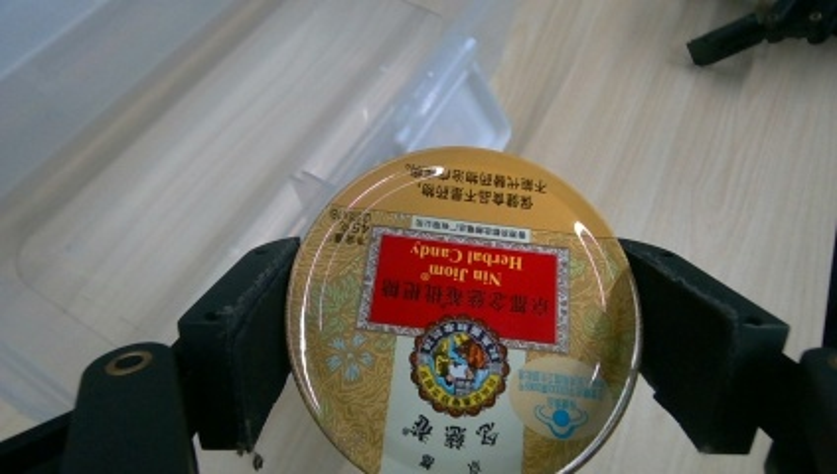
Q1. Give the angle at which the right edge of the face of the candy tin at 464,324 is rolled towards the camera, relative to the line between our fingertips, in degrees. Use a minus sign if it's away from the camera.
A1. -2

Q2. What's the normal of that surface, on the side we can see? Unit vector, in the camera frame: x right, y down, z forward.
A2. (0.04, -0.31, -0.95)

